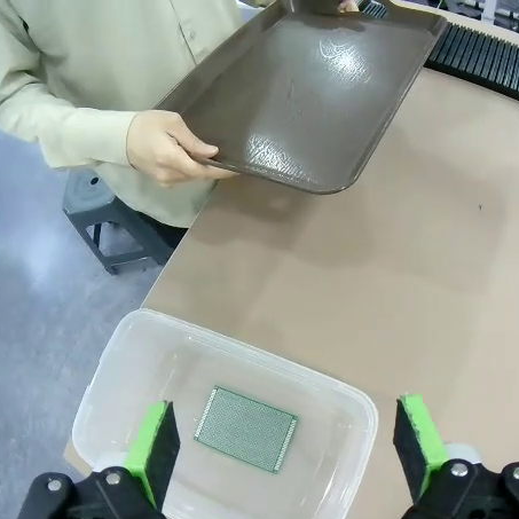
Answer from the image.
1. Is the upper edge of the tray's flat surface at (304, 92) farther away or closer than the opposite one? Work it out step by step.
Normal (right, down, forward): x=-0.24, y=-0.48, z=-0.84
Result: Farther away.
